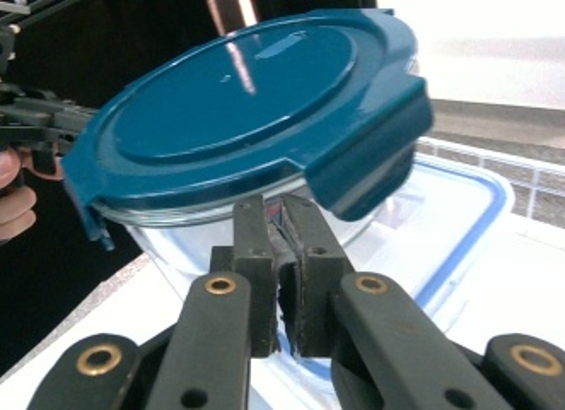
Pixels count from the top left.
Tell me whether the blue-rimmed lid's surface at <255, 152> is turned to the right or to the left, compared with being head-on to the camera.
left
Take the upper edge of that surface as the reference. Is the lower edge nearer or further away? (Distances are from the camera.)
nearer
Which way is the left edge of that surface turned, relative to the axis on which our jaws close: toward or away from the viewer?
away
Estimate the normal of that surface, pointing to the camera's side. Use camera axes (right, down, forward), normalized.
(-0.26, -0.69, -0.68)
